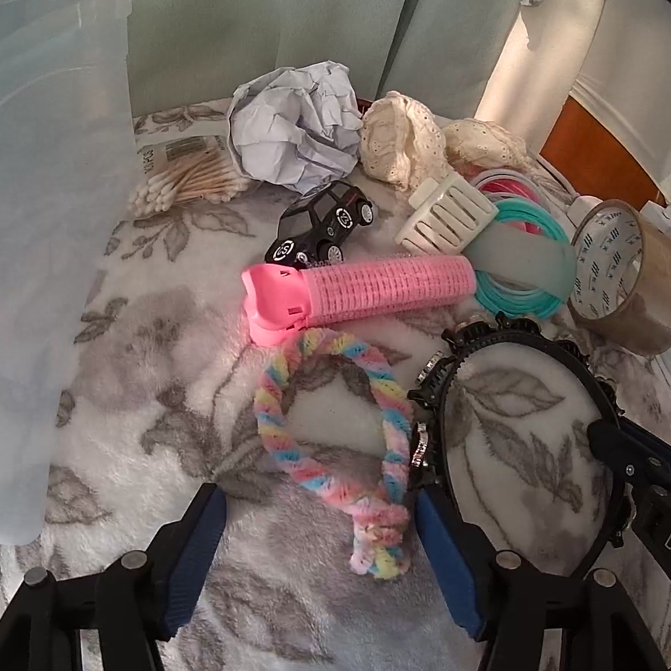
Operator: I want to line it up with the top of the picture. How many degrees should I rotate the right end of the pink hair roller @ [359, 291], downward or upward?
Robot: Turn it 9 deg down
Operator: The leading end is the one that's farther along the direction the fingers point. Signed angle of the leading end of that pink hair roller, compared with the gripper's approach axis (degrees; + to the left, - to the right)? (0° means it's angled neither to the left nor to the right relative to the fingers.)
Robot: -75
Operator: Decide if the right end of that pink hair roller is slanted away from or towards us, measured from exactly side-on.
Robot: Away
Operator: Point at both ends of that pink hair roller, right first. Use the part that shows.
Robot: [475, 276] and [244, 313]
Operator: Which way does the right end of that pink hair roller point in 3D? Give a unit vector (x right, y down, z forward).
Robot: x=0.93, y=-0.20, z=0.30
